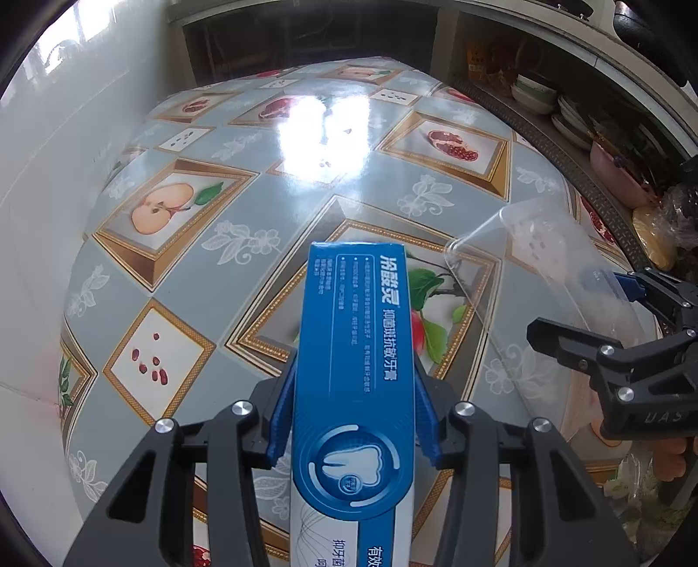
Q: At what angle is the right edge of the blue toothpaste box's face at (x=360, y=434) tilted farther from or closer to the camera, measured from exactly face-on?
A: Closer to the camera by 1 degree.
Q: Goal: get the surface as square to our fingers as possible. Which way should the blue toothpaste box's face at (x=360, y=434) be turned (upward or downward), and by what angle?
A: Turn it downward by 37 degrees.
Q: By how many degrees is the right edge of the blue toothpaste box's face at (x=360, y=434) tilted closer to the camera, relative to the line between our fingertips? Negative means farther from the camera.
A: 5
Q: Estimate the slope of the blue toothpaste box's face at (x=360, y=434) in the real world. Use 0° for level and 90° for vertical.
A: 8 degrees.
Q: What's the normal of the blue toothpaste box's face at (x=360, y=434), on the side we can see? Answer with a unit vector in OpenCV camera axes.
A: (-0.07, -0.40, -0.91)
